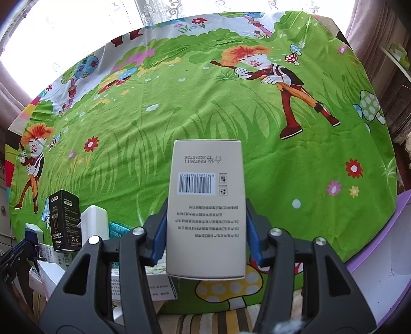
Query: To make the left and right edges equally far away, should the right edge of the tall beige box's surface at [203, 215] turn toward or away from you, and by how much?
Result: Turn it away from me by 4°.
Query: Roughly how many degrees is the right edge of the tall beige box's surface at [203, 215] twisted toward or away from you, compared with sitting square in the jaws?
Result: Toward by 2°.
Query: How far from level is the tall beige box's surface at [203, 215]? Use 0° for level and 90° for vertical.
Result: 5°.
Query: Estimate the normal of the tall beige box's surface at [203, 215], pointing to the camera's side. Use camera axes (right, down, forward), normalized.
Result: (-0.05, -0.38, -0.92)
